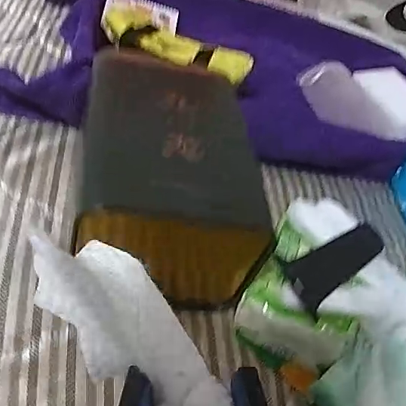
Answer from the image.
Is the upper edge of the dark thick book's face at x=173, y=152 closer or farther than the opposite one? Farther.
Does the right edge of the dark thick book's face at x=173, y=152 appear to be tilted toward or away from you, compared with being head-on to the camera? Away.
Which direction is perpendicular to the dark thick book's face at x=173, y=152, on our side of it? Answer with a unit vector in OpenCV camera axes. (0.29, -0.67, -0.68)
